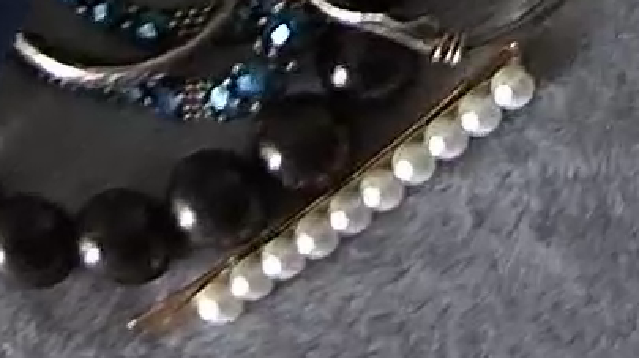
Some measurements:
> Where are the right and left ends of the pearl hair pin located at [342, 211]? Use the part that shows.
[532, 61] and [142, 344]
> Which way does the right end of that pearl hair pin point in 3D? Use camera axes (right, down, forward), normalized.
x=0.78, y=-0.61, z=-0.14
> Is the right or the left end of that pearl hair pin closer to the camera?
right
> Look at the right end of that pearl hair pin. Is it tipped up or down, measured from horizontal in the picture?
up
